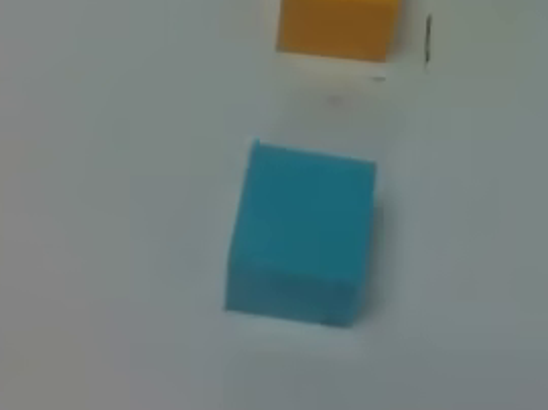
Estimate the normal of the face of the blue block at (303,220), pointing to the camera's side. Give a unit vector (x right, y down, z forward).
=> (0.04, -0.37, -0.93)
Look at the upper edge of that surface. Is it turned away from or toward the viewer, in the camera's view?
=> away
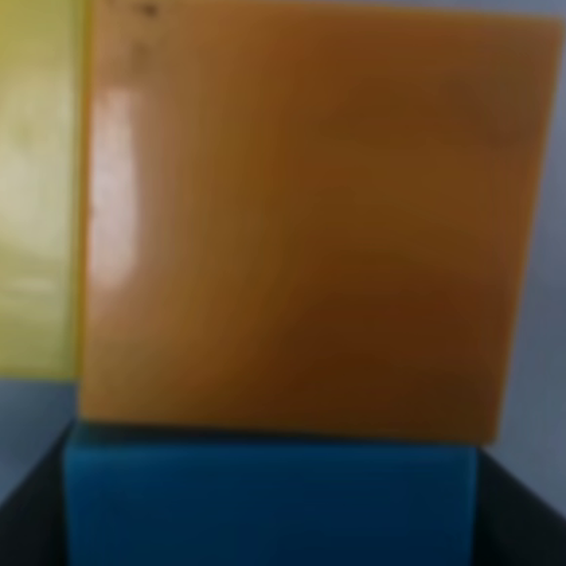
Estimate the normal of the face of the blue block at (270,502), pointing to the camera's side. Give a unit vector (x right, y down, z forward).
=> (0.07, 0.30, -0.95)
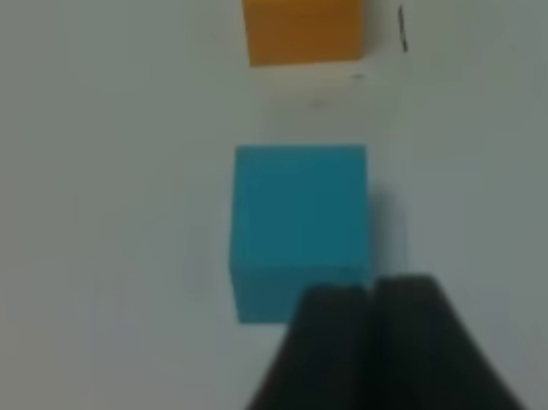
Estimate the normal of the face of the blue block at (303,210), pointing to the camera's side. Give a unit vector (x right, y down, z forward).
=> (-0.06, -0.47, -0.88)
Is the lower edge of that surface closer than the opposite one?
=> yes
